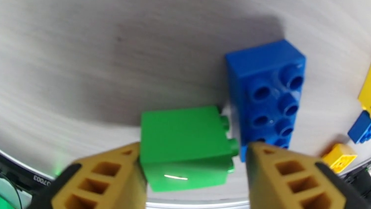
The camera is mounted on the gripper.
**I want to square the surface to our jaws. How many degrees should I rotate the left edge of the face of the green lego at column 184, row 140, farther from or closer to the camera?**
turn it 4 degrees closer to the camera

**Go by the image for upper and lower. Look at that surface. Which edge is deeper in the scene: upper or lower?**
upper

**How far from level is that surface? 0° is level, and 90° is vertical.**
88 degrees

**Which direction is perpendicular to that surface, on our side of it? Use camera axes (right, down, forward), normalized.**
[-0.07, -0.78, -0.63]

